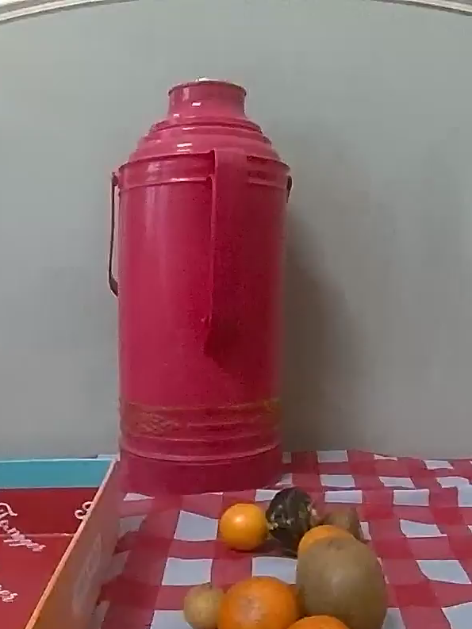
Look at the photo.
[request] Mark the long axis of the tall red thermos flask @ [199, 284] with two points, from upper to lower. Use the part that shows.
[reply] [203, 79] and [203, 493]
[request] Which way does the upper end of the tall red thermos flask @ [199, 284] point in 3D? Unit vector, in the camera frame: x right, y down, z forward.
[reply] [-0.01, -1.00, -0.05]
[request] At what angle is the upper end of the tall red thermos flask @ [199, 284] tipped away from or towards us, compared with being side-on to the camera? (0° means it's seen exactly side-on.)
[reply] 0 degrees
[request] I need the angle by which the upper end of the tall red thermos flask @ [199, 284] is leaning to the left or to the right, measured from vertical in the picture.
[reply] 0 degrees
